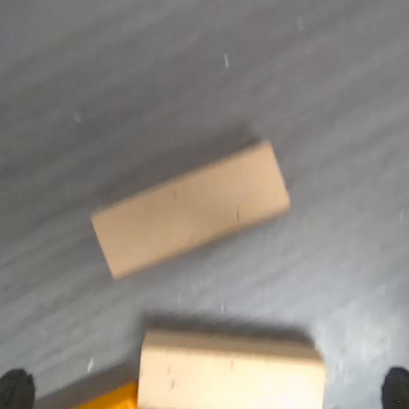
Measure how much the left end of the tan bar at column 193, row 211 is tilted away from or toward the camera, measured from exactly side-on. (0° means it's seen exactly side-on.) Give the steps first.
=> Ends: left column 102, row 250; right column 281, row 173
Axis, right to left (right, down, forward): [-0.93, 0.37, 0.03]
Result: Away from the camera by 4 degrees
